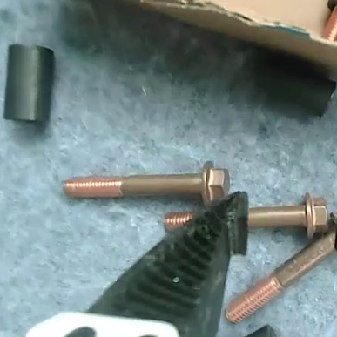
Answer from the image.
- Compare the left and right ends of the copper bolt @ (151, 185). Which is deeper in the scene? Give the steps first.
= Ends: right (229, 182); left (63, 189)
Axis, left to right (right, down, forward): x=0.93, y=-0.03, z=-0.38
Result: The left end
